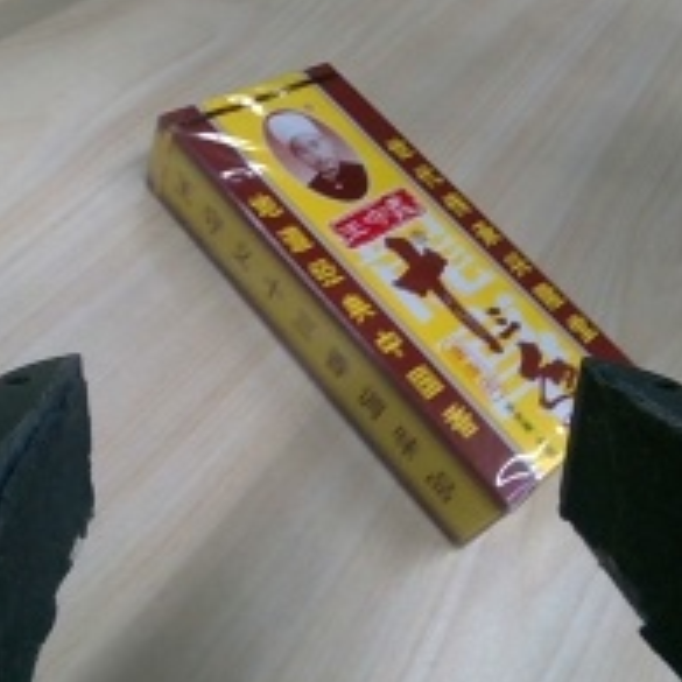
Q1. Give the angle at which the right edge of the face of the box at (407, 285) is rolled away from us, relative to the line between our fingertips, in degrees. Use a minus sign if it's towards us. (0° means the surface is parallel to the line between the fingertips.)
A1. 14

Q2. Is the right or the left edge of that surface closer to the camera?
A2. the left edge

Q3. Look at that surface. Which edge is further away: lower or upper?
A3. the upper edge

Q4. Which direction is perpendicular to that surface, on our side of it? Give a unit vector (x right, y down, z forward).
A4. [0.32, -0.55, -0.77]

